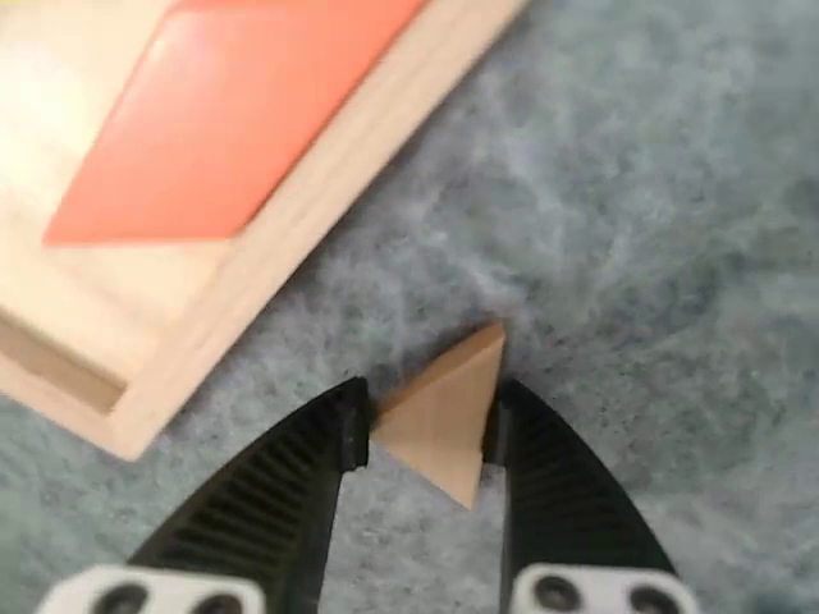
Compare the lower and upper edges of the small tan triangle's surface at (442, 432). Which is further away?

lower

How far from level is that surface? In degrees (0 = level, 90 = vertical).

3°

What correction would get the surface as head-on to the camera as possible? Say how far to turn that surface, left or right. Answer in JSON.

{"turn": "right", "degrees": 1}

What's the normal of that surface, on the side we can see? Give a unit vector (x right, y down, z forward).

[-0.06, 0.51, -0.86]

